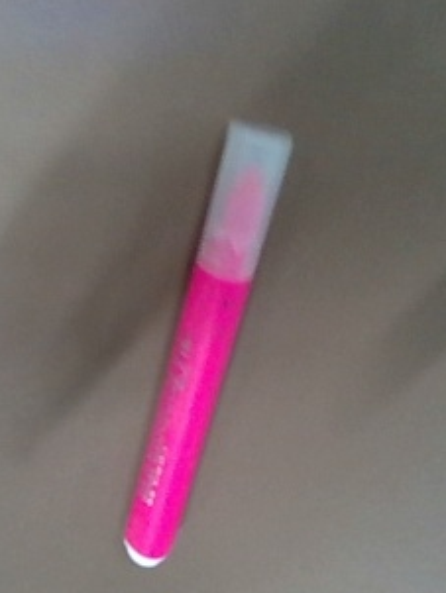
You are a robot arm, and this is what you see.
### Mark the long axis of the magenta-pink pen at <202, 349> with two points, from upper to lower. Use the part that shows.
<263, 126> and <142, 565>

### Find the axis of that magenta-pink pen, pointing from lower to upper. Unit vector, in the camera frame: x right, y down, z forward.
x=0.25, y=-0.92, z=-0.30

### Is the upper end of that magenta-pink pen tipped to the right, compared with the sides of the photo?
Yes

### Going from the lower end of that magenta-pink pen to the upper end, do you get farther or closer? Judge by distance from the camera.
Closer

